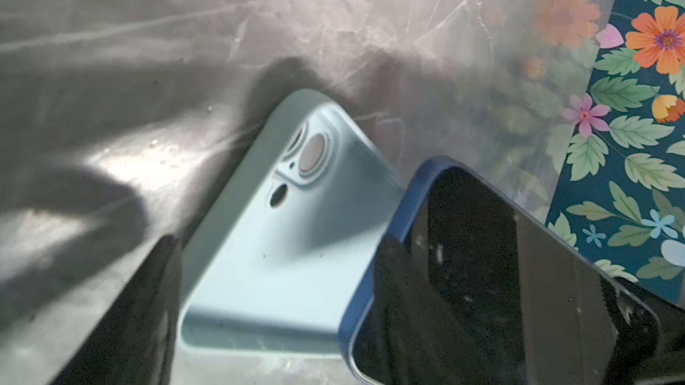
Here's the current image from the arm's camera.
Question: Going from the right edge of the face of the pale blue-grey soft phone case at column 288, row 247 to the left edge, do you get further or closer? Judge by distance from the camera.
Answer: closer

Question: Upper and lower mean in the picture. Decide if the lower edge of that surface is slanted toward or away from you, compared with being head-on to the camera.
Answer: away from me

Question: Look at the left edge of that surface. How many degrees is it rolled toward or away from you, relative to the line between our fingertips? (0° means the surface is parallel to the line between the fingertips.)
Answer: 41 degrees toward me

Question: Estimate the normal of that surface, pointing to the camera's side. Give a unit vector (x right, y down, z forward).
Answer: x=0.74, y=0.49, z=-0.45

